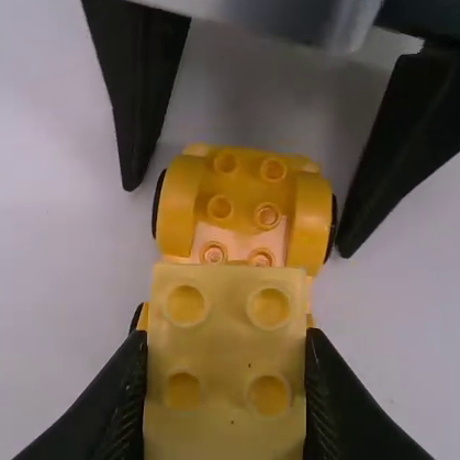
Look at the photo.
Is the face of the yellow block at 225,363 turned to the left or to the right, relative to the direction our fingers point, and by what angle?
0°
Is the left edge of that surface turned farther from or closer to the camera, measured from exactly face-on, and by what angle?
closer by 1°
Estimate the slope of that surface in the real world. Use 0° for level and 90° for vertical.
3°
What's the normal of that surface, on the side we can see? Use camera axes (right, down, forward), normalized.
x=0.02, y=-0.10, z=-0.99
